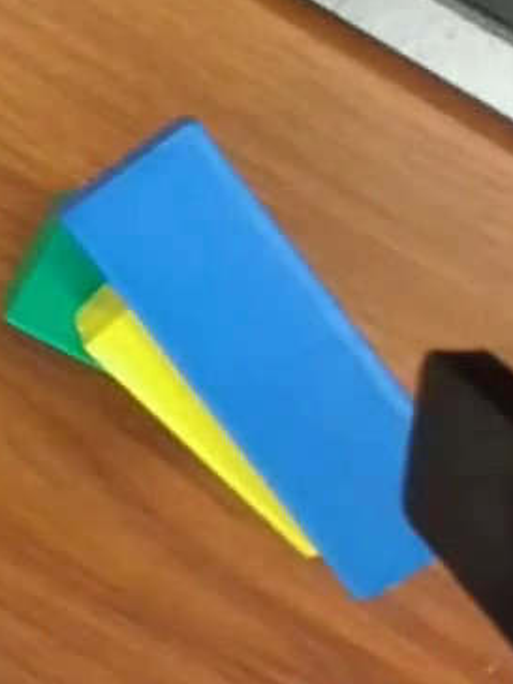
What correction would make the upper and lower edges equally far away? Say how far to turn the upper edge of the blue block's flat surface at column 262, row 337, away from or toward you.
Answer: turn it 16 deg away from me
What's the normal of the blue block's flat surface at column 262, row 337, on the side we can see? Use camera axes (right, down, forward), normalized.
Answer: (0.09, 0.28, -0.96)
